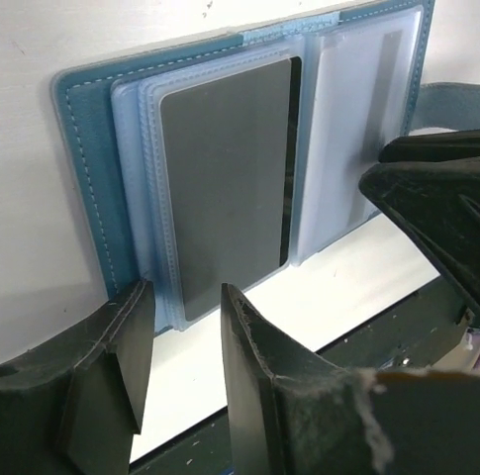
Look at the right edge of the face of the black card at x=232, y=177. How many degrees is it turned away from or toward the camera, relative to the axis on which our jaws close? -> Away from the camera by 36°.
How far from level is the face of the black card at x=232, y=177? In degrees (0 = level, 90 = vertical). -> 2°.
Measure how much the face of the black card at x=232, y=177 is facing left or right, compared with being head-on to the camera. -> Right by 42°.
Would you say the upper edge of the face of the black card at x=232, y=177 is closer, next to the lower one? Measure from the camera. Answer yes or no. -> Yes.
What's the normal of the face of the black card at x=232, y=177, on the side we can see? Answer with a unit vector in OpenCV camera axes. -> (0.65, 0.43, -0.63)
